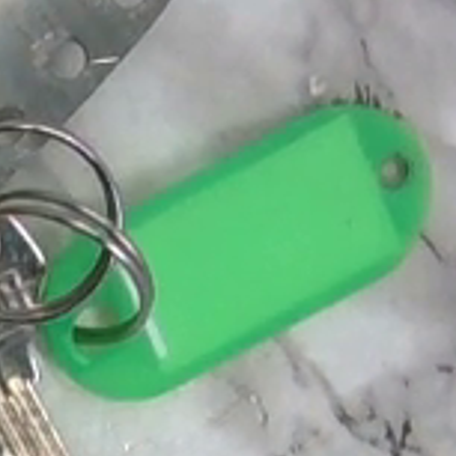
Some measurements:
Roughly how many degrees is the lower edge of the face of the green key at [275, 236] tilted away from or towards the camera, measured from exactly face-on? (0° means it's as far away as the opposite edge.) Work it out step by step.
Normal (right, down, forward): [0.43, 0.02, -0.90]
Result: 2 degrees away
